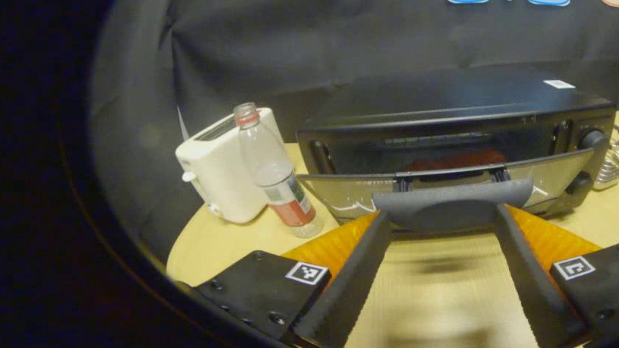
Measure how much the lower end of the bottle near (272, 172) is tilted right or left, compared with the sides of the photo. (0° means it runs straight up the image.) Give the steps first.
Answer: Ends: lower (313, 235); upper (243, 103)
Result: 28 degrees right
